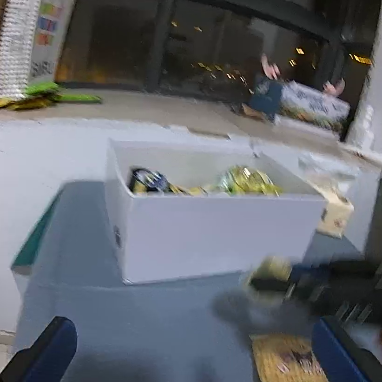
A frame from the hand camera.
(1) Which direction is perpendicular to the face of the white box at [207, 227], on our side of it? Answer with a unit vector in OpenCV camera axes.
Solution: x=0.34, y=0.45, z=-0.82
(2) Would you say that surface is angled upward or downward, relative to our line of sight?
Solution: Downward.
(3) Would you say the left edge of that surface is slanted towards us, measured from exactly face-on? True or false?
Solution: True.
